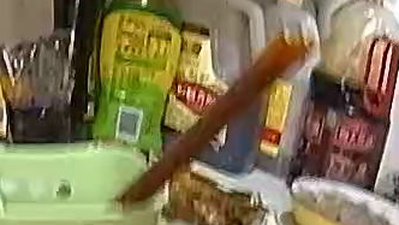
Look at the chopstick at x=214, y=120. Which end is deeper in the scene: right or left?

left

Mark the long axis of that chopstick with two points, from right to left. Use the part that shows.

x=303, y=32 and x=123, y=208

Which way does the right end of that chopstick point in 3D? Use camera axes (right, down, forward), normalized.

(0.62, -0.62, -0.49)

